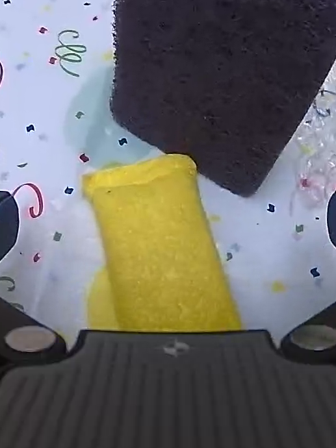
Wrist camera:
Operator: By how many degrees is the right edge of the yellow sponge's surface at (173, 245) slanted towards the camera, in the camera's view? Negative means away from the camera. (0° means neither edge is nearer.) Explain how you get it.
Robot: Normal (right, down, forward): (0.05, -0.37, -0.93)
Result: -4
